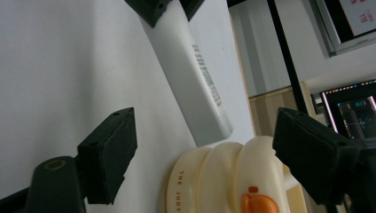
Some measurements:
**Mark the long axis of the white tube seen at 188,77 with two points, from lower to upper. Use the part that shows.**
217,141 and 158,7

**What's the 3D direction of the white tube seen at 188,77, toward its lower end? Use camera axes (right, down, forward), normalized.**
(0.40, 0.91, 0.04)

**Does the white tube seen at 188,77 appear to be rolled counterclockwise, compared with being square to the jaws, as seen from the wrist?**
yes

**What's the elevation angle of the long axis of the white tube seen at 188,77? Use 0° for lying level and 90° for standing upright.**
4 deg

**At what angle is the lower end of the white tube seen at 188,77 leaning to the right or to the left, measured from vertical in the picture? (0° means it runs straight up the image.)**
24 deg to the right

